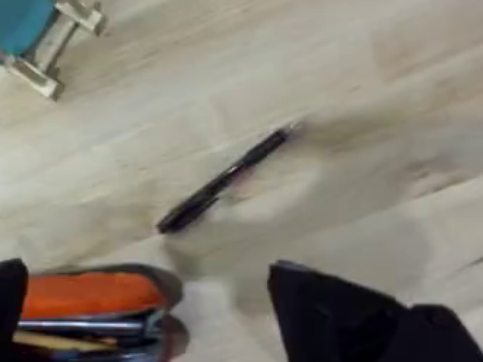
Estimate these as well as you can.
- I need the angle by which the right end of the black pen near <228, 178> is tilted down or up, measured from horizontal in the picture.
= Up by 40 degrees.
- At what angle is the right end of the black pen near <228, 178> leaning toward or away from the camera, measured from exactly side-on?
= Toward by 2 degrees.
